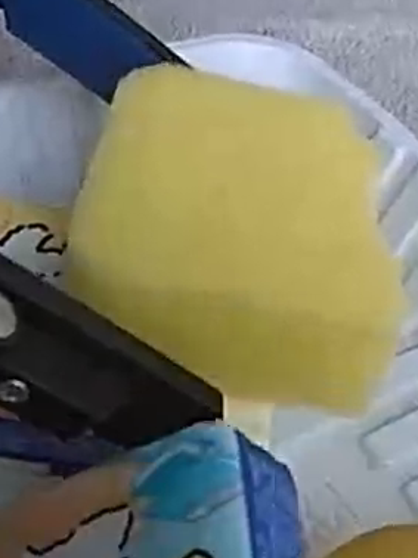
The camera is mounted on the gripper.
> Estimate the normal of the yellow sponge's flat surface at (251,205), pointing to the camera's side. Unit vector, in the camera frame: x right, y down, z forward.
[0.13, -0.67, -0.73]
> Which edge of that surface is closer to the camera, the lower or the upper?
Lower.
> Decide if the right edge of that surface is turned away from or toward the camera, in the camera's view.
Away.
